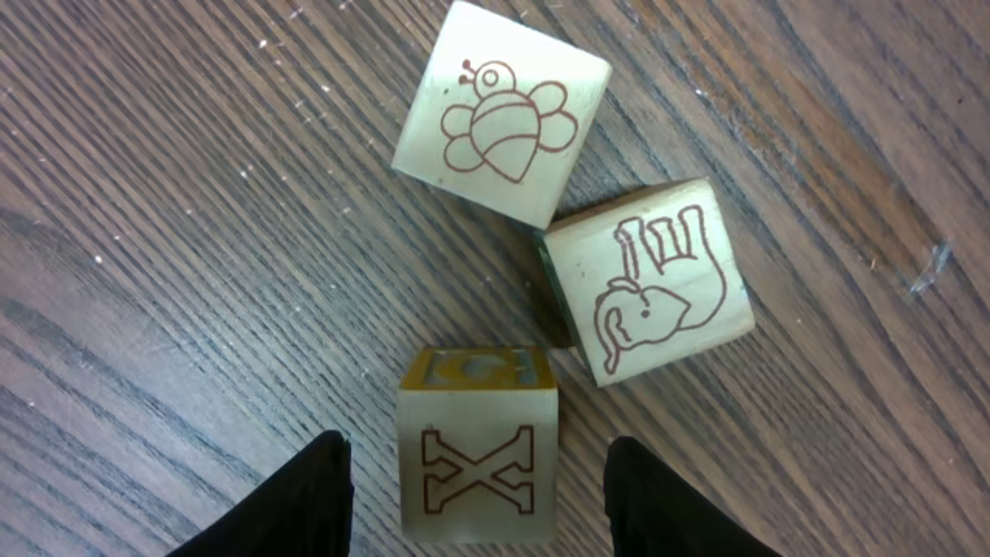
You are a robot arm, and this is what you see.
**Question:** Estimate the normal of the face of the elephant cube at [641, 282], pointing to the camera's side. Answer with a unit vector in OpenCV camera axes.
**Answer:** (-0.01, 0.11, -0.99)

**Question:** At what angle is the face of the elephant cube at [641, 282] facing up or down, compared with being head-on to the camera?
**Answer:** 7 degrees down

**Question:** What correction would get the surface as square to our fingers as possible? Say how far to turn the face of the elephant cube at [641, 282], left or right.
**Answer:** turn it 1 degree right

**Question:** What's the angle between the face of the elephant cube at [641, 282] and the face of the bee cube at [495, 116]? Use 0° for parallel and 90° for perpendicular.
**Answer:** 0 degrees

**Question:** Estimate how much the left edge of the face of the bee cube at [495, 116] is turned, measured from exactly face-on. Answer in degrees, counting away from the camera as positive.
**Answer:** 1

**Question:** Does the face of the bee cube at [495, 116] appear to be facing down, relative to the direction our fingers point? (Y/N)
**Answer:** N

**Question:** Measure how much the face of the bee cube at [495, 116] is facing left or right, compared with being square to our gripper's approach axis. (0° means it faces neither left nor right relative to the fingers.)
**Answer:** 1 degree left

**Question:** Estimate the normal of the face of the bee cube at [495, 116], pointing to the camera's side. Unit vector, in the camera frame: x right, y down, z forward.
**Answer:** (-0.01, 0.11, -0.99)

